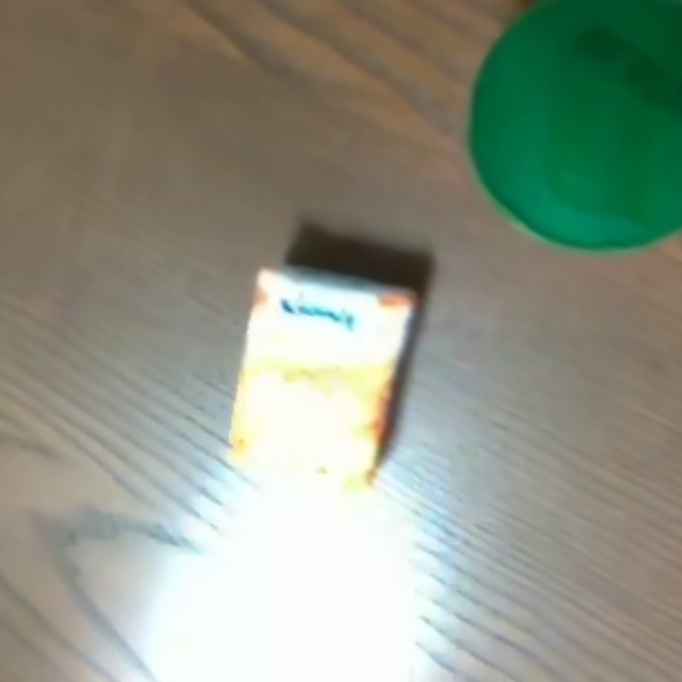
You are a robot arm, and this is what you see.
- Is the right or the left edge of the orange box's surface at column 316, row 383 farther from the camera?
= left
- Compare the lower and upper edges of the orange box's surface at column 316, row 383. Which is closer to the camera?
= upper
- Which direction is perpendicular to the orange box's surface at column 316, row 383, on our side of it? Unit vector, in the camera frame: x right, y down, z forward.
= (-0.13, 0.19, -0.97)
